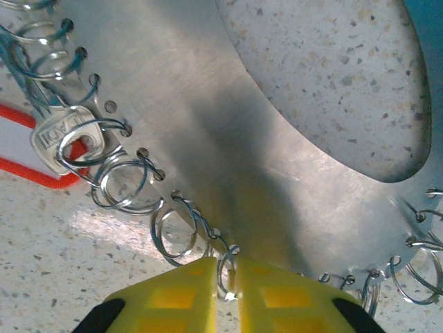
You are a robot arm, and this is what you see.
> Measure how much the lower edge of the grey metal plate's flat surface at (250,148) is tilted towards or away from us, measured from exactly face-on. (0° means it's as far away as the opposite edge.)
7 degrees away
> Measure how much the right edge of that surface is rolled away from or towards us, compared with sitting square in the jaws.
2 degrees towards
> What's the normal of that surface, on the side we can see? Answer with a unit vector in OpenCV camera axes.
[-0.05, 0.18, -0.98]
